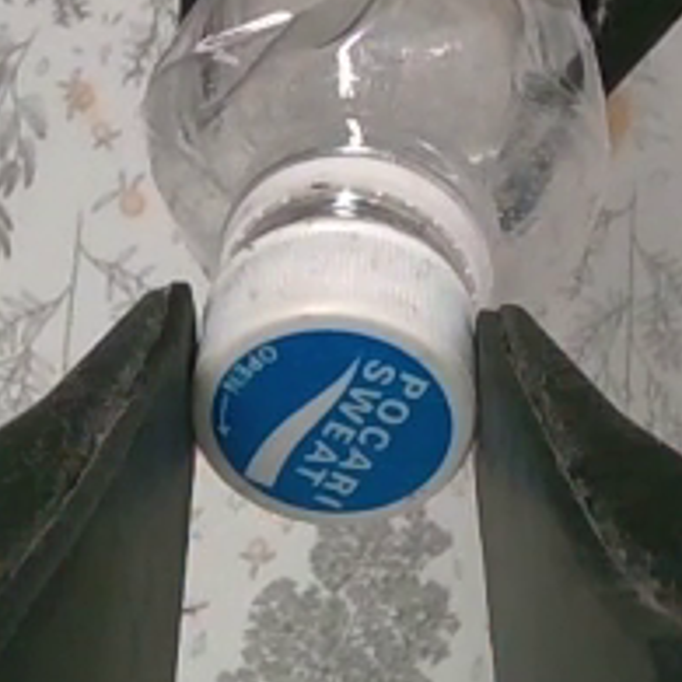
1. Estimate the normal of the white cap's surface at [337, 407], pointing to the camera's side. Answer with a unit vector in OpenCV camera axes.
[-0.05, 0.58, -0.82]
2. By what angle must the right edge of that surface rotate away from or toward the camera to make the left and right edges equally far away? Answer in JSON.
{"turn": "away", "degrees": 4}
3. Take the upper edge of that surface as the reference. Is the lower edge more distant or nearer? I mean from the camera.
more distant
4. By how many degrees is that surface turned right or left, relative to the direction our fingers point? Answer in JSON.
{"direction": "left", "degrees": 2}
